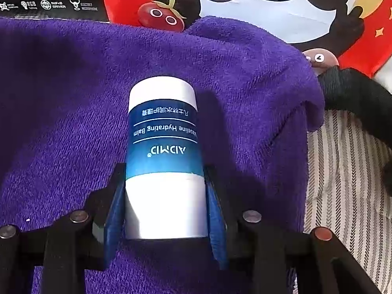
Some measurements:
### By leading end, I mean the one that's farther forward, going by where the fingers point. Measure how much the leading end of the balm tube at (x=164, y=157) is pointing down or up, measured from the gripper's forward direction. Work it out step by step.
Ends: upper (x=163, y=76); lower (x=166, y=238)
Axis, lower to upper (right, down, forward): (-0.07, -0.92, 0.38)
Fingers: (-0.12, -0.40, 0.91)
Result: Up by 44 degrees.

